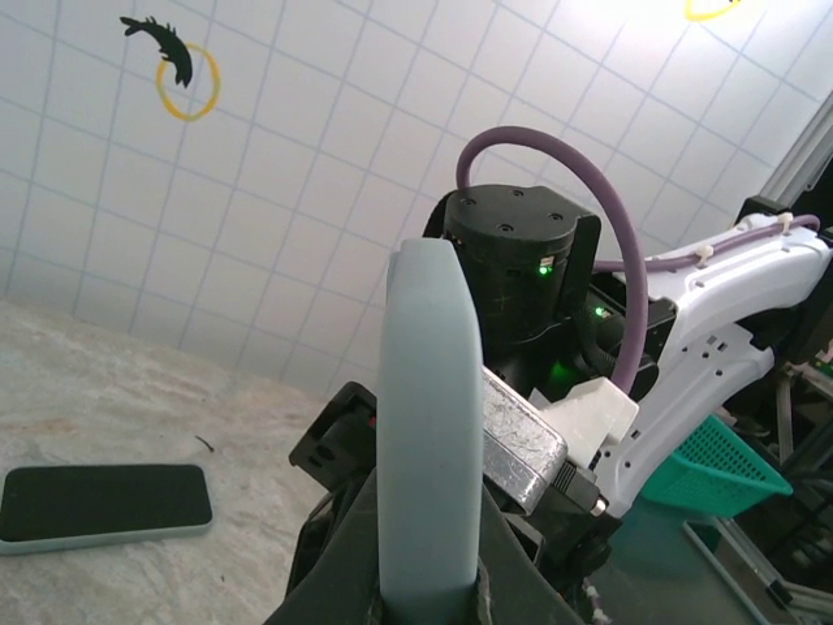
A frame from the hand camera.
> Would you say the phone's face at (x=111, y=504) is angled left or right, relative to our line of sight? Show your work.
Normal (right, down, forward): x=0.44, y=-0.83, z=-0.34
Result: Right.
